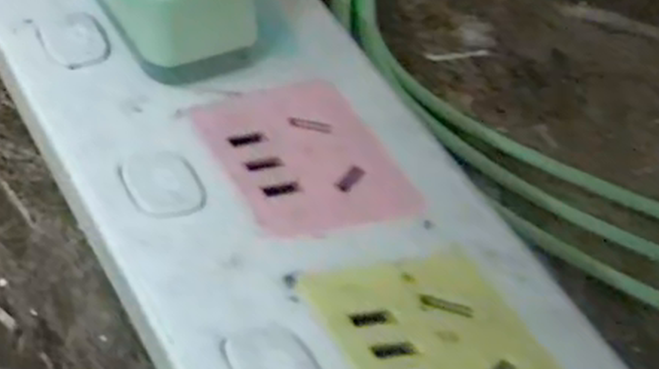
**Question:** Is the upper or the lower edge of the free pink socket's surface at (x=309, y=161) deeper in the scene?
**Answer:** The upper edge.

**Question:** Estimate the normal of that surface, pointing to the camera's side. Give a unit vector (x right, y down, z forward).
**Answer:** (0.11, -0.42, -0.90)

